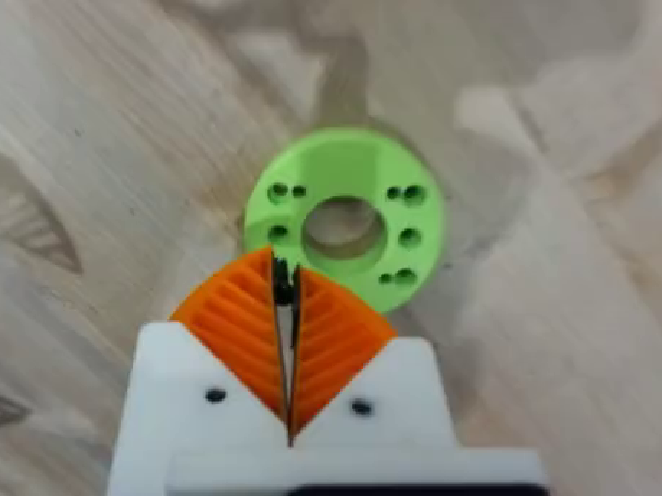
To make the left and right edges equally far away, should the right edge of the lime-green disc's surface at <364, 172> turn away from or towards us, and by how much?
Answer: Turn it 5 deg towards us.
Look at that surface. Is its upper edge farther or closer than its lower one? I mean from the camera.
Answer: Closer.
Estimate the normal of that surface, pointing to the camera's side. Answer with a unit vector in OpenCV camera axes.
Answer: (0.02, 0.37, -0.93)
